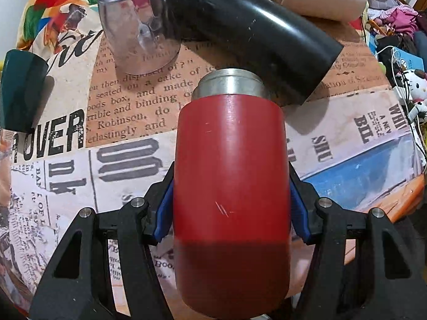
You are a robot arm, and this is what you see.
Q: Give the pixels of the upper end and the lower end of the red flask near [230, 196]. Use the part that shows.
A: [223, 69] and [239, 319]
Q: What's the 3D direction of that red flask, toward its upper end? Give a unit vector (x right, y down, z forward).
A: [-0.03, -0.98, 0.18]
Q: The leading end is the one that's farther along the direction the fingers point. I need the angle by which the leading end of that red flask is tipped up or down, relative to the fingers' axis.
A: 51° up
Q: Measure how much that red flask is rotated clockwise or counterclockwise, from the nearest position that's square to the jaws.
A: 5° counterclockwise
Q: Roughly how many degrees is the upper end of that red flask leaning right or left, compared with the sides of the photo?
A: 4° left
